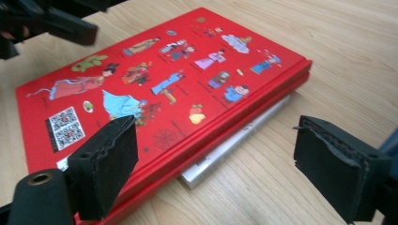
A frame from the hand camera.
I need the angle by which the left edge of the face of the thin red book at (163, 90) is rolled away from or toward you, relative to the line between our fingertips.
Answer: 6 degrees away
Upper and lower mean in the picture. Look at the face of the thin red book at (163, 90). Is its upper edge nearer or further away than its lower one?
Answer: further away
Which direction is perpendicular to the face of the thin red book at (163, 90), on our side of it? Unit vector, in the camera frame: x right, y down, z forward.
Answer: (-0.09, -0.62, -0.78)
